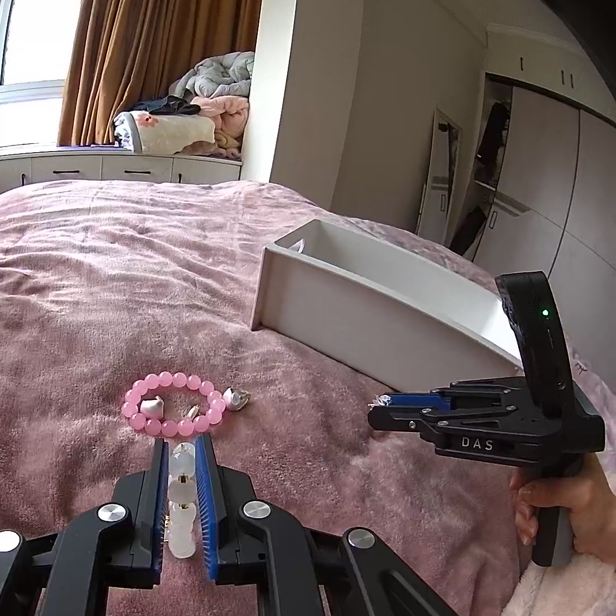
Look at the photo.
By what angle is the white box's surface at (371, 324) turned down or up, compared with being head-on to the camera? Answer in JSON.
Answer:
{"direction": "down", "degrees": 30}
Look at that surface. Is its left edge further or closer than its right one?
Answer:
further
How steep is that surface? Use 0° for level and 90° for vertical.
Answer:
81 degrees
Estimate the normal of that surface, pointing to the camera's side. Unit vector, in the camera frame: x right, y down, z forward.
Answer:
[-0.35, 0.46, -0.82]
